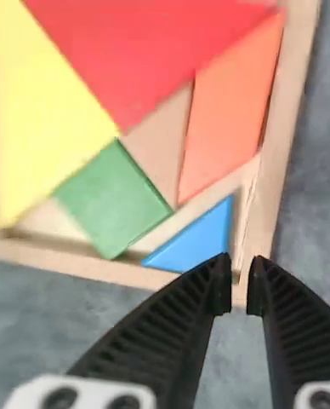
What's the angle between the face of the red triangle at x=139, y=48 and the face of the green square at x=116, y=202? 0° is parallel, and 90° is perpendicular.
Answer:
2°
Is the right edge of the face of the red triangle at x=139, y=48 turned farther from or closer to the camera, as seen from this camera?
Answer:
closer
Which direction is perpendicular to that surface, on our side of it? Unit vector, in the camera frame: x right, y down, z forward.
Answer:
(-0.35, 0.26, -0.90)
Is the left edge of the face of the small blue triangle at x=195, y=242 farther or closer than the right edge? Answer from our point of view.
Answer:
farther
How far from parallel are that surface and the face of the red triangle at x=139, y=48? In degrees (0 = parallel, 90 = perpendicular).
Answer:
3°
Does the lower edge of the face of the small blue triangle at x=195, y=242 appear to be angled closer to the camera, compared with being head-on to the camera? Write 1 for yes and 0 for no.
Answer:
0
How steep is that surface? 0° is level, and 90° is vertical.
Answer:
1°
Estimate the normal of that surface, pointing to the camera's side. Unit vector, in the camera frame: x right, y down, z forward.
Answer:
(-0.30, 0.30, -0.91)
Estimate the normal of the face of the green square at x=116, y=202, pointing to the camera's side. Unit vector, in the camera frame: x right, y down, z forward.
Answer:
(-0.35, 0.22, -0.91)
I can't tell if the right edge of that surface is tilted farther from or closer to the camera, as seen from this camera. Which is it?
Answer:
closer
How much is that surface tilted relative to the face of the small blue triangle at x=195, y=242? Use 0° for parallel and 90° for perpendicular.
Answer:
5°
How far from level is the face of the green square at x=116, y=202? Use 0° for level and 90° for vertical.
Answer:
4°
